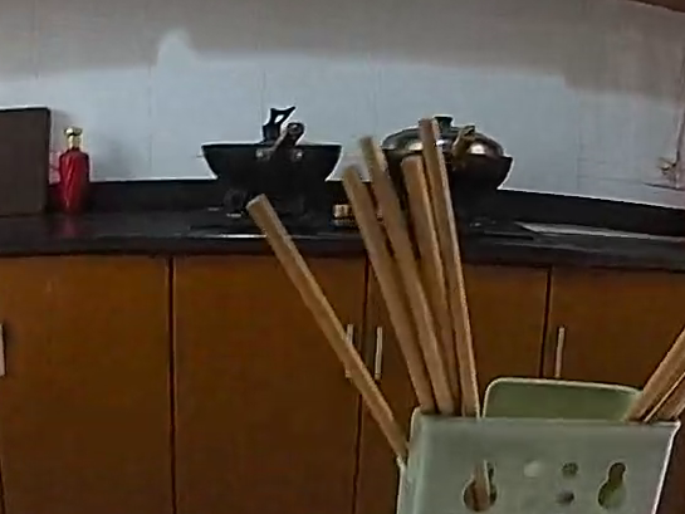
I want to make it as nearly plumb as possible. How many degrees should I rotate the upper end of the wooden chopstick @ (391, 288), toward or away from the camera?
Turn it away from the camera by 22°.
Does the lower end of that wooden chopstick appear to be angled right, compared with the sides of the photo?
Yes.
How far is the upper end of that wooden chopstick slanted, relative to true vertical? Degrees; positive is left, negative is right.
21
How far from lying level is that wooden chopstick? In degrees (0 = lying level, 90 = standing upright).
61°.
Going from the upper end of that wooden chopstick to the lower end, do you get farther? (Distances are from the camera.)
Yes.
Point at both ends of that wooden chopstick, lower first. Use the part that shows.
(430, 410) and (349, 167)
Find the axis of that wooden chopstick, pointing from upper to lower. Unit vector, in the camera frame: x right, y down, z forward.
(0.31, 0.86, 0.41)
